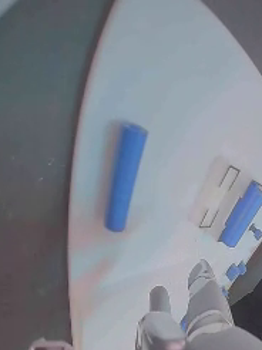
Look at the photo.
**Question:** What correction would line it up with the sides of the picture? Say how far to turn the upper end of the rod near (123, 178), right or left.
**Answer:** turn it 11° left

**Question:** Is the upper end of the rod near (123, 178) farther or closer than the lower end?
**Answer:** closer

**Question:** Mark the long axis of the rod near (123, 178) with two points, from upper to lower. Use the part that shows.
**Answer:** (135, 125) and (114, 231)

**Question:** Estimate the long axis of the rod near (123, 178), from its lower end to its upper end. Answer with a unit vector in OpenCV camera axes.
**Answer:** x=0.22, y=-0.92, z=-0.33

